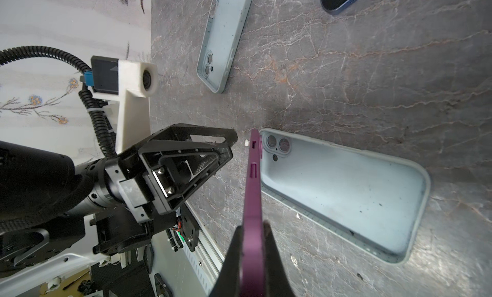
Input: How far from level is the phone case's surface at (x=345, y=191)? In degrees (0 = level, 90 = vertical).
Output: 1 degree
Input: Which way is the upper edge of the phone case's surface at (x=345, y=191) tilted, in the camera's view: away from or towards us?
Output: Towards us
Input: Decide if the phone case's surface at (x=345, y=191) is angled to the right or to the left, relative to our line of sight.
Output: To the left
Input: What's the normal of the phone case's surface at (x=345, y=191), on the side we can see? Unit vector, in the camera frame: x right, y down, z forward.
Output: x=-0.74, y=0.13, z=-0.66
